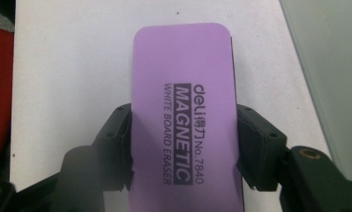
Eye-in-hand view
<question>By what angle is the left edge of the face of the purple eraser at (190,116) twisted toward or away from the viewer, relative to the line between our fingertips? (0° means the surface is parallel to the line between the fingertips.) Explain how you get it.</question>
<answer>Normal (right, down, forward): [-0.05, -0.07, -1.00]
Line between the fingertips: [1.00, 0.01, 0.07]
Result: Away by 7 degrees</answer>
